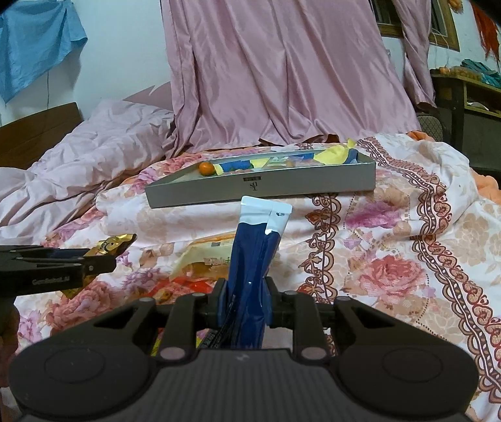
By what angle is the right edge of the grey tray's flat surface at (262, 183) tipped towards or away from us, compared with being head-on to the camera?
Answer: 9 deg towards
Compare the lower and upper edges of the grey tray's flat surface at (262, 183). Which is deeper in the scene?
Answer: lower
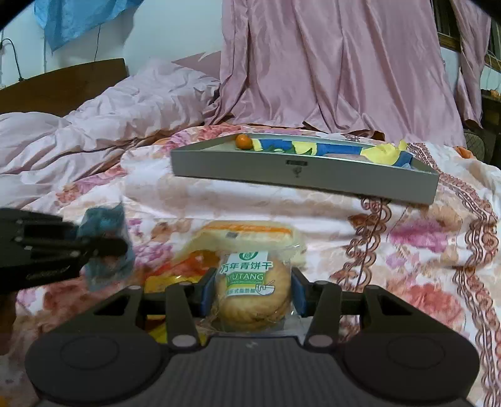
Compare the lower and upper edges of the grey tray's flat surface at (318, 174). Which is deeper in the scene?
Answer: lower
